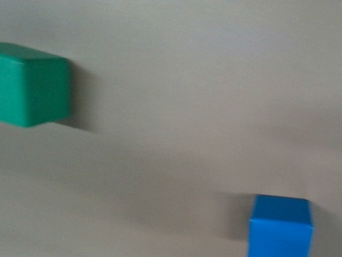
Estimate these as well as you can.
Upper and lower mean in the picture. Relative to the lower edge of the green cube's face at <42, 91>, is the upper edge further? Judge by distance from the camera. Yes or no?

no

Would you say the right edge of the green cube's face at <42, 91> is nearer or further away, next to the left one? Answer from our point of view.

further away

